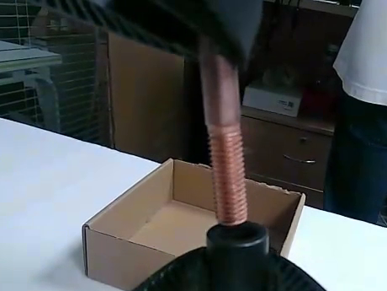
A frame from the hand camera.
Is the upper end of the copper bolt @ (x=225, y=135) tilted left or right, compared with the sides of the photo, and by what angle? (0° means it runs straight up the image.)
6 degrees left.

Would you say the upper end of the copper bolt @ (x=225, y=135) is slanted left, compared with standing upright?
Yep.

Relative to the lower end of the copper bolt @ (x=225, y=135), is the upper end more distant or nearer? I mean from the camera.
Nearer.

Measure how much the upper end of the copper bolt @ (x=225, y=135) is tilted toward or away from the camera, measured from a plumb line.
7 degrees away from the camera.

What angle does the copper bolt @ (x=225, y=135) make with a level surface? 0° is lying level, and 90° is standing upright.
74 degrees.

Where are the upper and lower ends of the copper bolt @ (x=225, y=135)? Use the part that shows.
(x=214, y=37) and (x=235, y=225)

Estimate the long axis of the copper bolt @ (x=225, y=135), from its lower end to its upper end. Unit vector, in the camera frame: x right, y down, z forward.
x=-0.13, y=-0.97, z=-0.21

